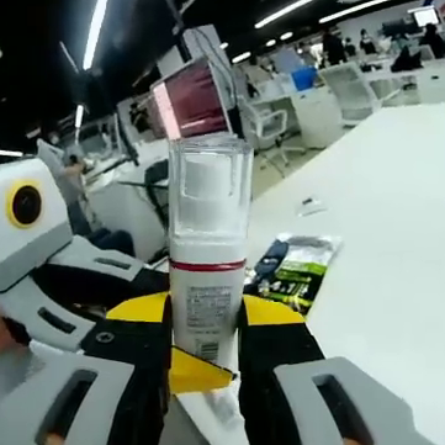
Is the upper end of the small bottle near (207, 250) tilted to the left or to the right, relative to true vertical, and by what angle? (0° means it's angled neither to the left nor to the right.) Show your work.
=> Ends: upper (210, 134); lower (202, 365)
Axis, lower to upper (right, down, forward): x=0.04, y=-0.95, z=-0.30
Up: x=-0.33, y=-0.84, z=-0.43
Result: Right by 24 degrees.
